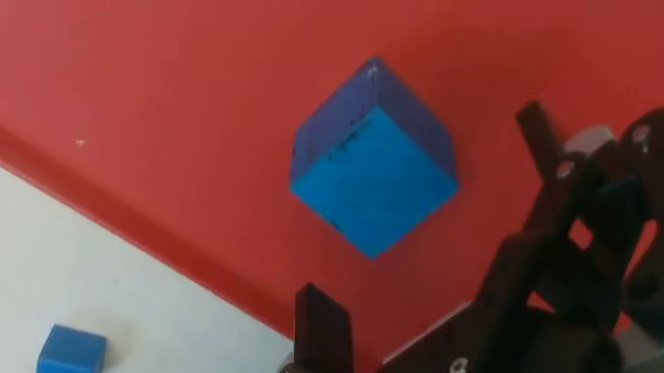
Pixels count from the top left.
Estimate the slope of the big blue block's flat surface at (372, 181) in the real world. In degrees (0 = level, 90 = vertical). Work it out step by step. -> Normal (right, down, forward): (0.00, 0.59, -0.81)
Up: (-0.05, 0.50, -0.86)
Result: 6°
